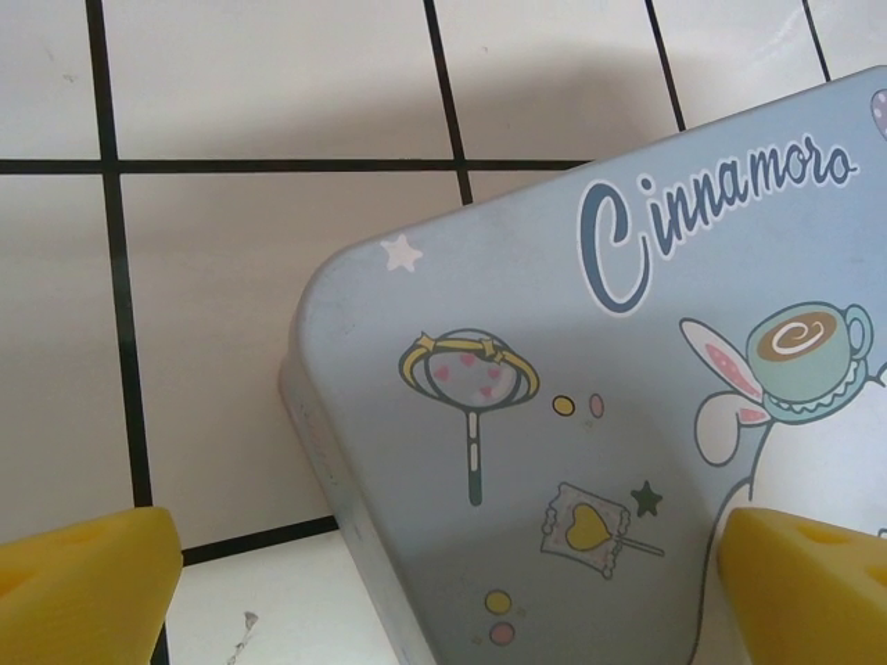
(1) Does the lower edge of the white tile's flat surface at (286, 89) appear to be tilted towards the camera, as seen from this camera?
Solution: Yes.
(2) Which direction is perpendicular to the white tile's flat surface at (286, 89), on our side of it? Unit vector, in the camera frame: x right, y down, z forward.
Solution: [0.35, -0.19, -0.92]
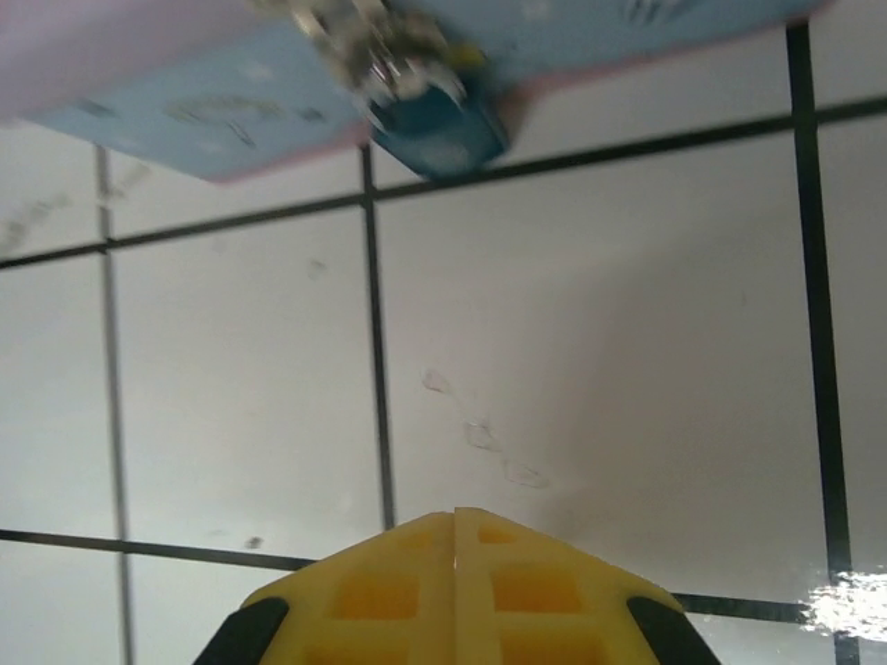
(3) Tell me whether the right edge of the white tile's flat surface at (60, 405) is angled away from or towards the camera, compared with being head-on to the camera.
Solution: Towards the camera.
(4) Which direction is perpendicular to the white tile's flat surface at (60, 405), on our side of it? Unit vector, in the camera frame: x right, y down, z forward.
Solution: [-0.36, 0.00, -0.93]
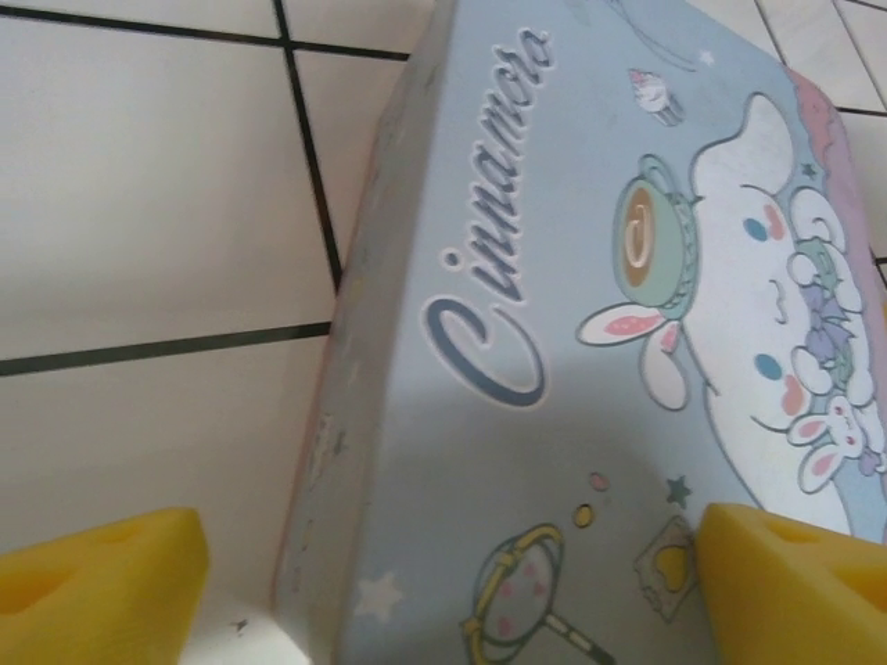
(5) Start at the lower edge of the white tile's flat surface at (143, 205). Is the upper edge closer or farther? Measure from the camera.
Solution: Farther.
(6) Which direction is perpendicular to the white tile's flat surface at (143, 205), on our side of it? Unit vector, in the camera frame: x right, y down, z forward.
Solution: [0.40, -0.30, -0.86]
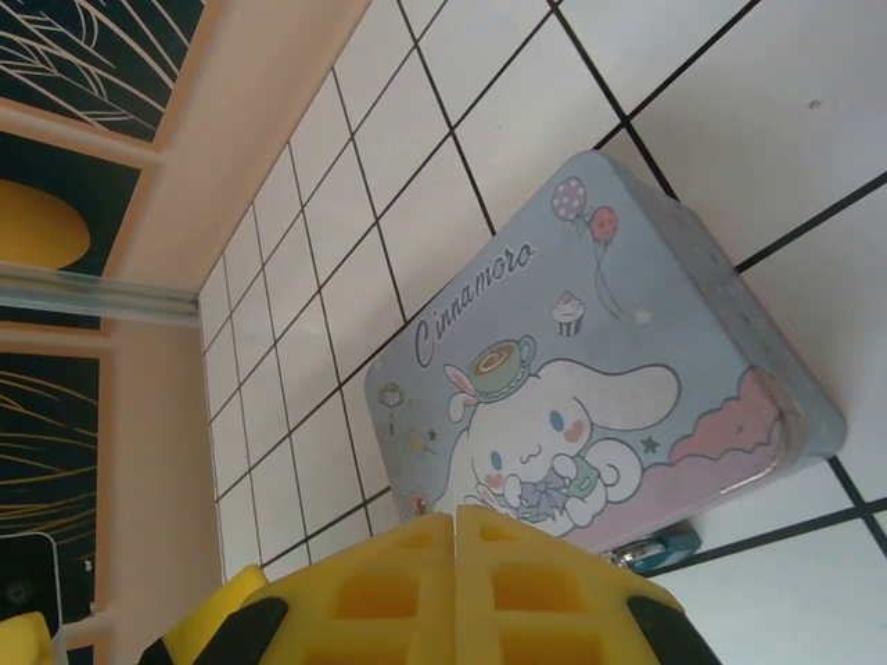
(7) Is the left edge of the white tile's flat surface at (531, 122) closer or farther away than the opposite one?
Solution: Farther away.
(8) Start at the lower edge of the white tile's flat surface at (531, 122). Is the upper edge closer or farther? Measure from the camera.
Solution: Farther.
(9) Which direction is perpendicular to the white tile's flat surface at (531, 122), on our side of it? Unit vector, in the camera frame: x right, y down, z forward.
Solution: [-0.75, -0.10, -0.65]
